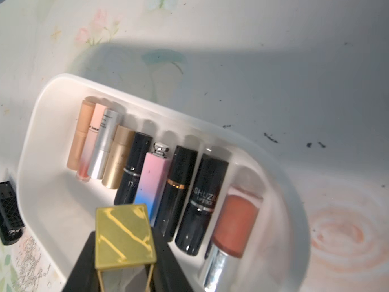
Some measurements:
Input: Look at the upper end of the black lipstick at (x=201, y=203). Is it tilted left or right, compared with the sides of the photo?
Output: Right.
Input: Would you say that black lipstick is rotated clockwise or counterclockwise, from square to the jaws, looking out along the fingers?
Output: Clockwise.
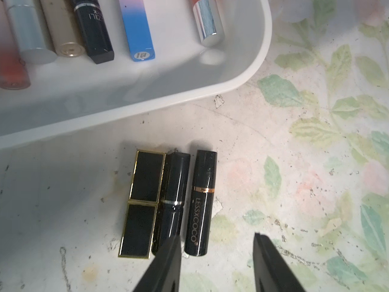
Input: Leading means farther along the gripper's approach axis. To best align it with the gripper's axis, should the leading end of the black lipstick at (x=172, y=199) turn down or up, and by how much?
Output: Turn it down by 53°.
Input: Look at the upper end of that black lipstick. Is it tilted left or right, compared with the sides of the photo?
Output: Right.
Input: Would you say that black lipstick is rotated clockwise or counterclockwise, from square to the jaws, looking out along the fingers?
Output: Clockwise.
